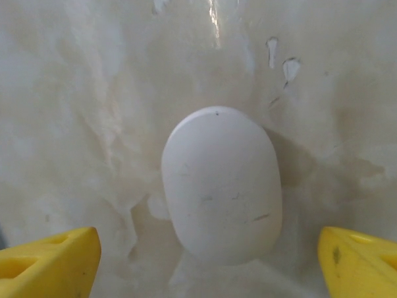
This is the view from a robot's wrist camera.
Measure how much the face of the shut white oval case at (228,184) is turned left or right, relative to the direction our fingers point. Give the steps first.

Normal (right, down, forward): x=-0.03, y=0.18, z=-0.98
Fingers: x=0.03, y=-0.46, z=0.89
Result: 0 degrees.

